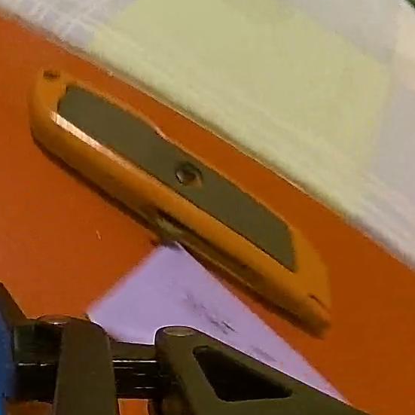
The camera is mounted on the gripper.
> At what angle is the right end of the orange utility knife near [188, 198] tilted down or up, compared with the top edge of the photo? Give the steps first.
Ends: right [335, 315]; left [31, 88]
Result: 37 degrees down
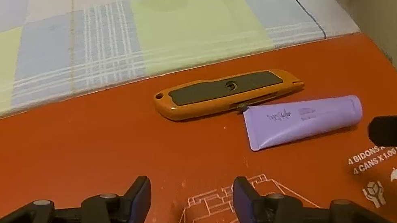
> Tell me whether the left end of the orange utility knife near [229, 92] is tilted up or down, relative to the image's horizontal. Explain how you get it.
Ends: left [155, 110]; right [302, 75]
Result: down
